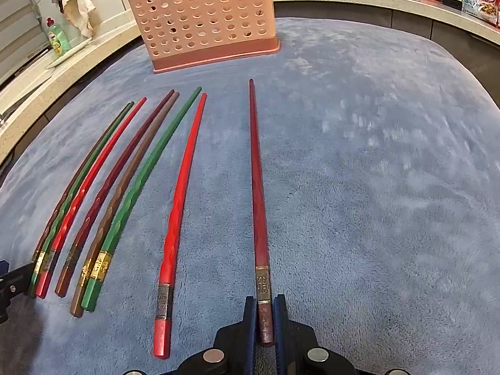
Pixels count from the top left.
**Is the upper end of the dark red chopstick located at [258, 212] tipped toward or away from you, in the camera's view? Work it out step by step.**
Ends: upper [251, 79]; lower [267, 345]
Axis, lower to upper (right, down, forward): x=-0.03, y=-0.75, z=0.66
Result: Away.

